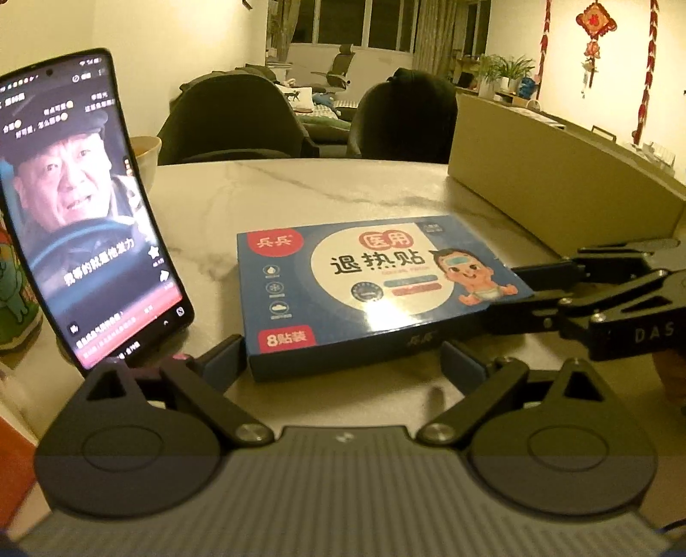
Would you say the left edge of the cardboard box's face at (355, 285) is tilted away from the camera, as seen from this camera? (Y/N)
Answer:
N
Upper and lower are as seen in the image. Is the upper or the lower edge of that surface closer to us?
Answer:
Lower
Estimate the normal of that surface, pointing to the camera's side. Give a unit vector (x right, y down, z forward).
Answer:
[0.08, -0.77, -0.63]
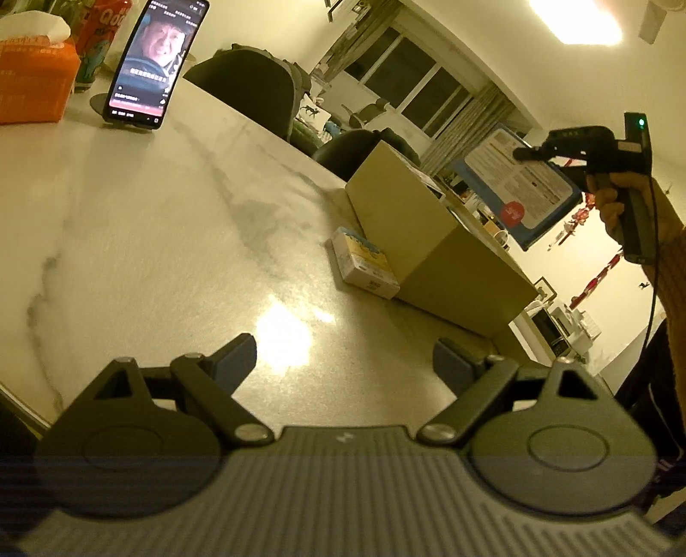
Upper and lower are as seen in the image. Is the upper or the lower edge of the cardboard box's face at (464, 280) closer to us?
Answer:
Upper
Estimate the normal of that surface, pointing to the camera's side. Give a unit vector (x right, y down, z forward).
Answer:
[0.15, 0.65, -0.74]
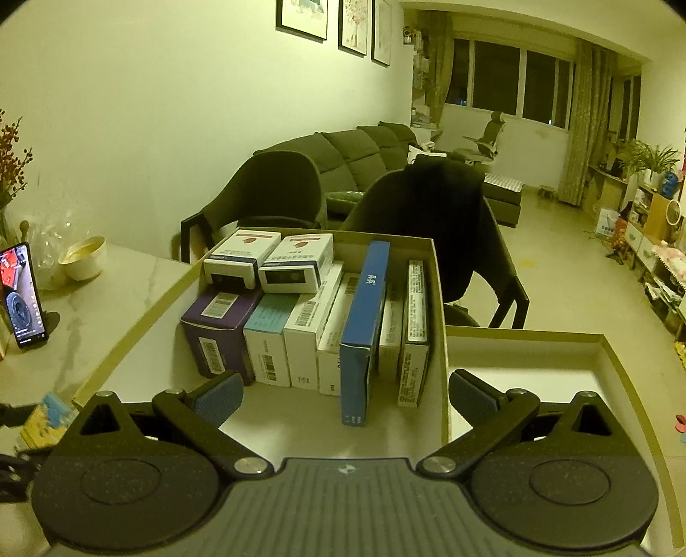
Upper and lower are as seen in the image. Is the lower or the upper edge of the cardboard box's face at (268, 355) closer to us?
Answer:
Upper
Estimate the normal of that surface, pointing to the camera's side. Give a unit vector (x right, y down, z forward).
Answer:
[-0.14, 0.51, -0.85]
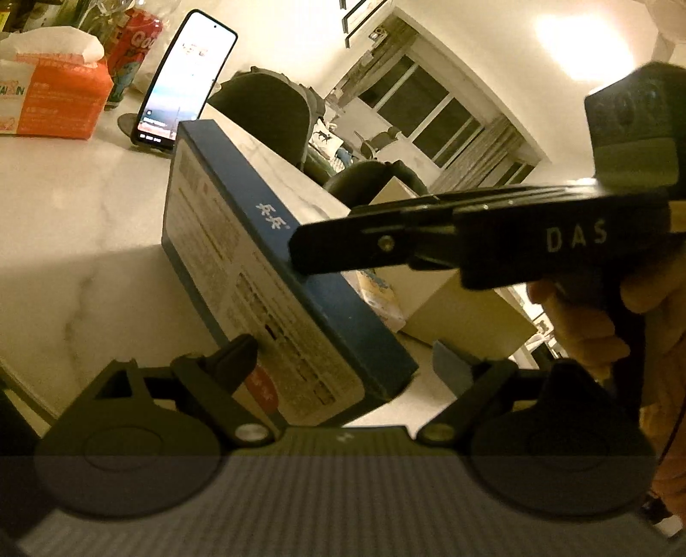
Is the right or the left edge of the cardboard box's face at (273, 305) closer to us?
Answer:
Right
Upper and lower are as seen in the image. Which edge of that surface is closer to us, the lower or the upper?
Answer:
Upper
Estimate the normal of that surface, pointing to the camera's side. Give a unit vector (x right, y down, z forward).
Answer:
[-0.64, 0.26, -0.73]
